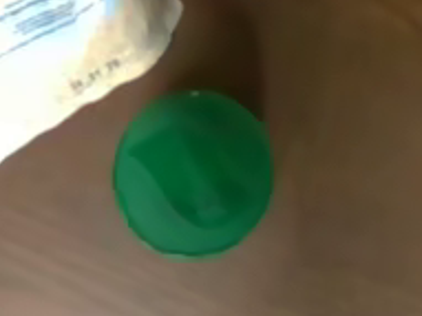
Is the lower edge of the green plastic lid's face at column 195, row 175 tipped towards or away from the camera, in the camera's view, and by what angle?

Towards the camera by 3 degrees.

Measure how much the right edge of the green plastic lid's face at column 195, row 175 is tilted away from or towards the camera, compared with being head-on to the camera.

Away from the camera by 1 degree.

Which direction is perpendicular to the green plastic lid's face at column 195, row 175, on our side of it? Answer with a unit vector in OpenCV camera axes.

(0.03, -0.08, -1.00)

